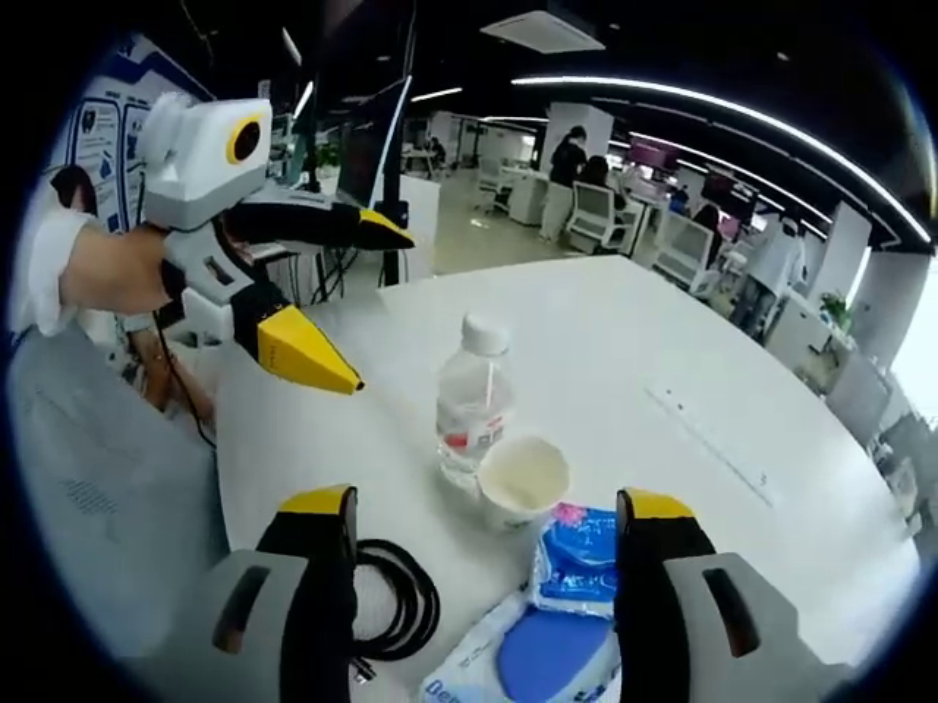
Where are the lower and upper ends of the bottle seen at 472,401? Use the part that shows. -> 454,486 and 490,317
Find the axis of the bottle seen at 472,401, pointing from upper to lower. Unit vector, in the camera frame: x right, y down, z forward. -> [-0.16, 0.88, 0.45]
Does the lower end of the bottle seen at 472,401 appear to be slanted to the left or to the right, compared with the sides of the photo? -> left
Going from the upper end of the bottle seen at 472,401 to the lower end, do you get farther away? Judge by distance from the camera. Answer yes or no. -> yes
